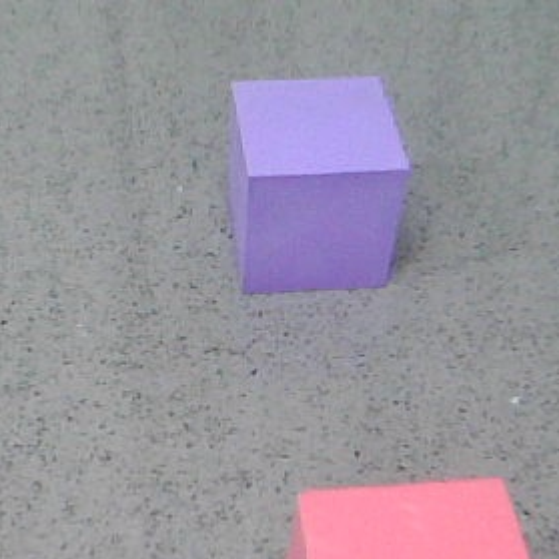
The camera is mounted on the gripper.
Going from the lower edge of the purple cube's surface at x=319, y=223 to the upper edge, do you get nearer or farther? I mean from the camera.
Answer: Nearer
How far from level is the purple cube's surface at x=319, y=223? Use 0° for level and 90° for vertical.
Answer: 90 deg
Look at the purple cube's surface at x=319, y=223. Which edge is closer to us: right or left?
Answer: Left
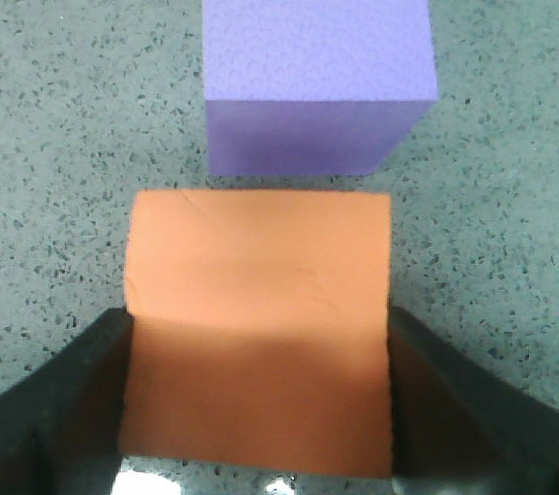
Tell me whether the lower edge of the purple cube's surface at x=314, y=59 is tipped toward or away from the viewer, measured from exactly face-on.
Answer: Toward
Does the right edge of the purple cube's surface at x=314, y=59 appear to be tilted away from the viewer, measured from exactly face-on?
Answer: Yes
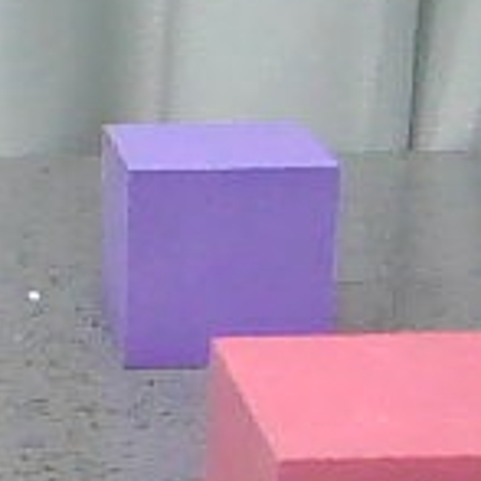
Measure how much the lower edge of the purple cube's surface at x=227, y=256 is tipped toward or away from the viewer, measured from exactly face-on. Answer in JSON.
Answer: {"direction": "away", "degrees": 18}
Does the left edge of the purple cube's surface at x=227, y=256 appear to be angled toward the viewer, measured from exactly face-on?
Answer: Yes
